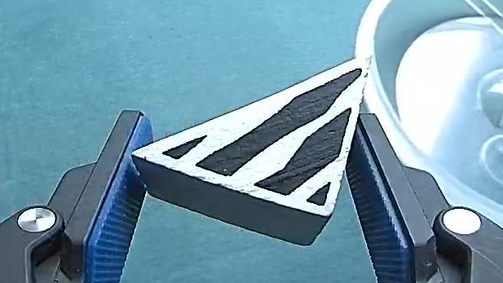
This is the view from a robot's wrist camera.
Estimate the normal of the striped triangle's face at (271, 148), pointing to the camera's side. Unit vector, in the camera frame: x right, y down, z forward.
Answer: x=-0.03, y=-0.54, z=-0.84
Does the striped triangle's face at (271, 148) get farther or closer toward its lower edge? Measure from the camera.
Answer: closer
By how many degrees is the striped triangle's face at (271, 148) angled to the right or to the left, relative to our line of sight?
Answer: 0°
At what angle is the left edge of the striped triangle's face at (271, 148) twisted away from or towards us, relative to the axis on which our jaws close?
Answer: 3° away
